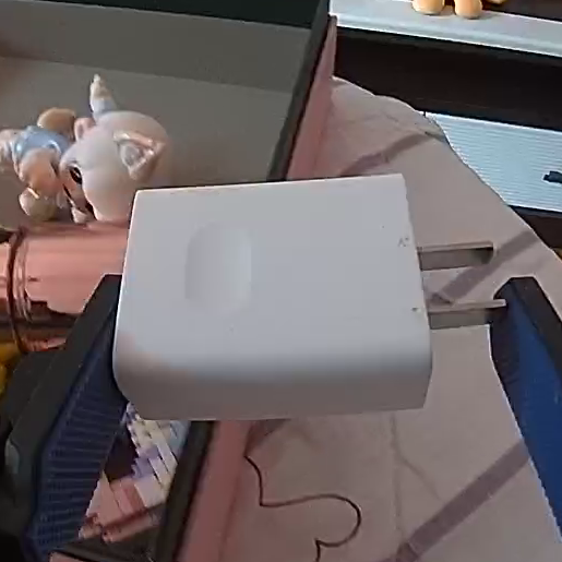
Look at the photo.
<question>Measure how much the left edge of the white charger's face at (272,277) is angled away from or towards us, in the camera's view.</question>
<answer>5° away</answer>
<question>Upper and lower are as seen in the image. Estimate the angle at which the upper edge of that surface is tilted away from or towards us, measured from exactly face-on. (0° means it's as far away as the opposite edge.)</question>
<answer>33° away</answer>
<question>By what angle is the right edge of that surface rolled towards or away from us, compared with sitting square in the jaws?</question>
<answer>2° towards</answer>
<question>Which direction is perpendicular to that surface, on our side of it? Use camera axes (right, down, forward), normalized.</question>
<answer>[-0.07, -0.54, -0.84]</answer>
